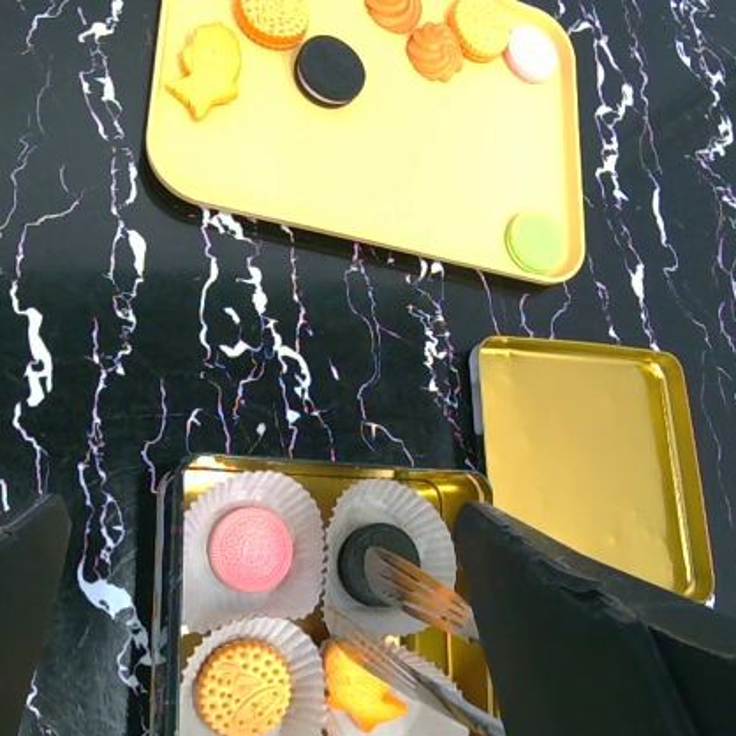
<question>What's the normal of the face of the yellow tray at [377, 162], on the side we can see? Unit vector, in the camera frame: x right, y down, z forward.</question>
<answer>(0.45, -0.26, -0.85)</answer>
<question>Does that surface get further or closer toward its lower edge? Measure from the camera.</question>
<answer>Closer.</answer>
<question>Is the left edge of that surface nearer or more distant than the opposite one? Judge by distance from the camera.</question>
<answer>Nearer.</answer>
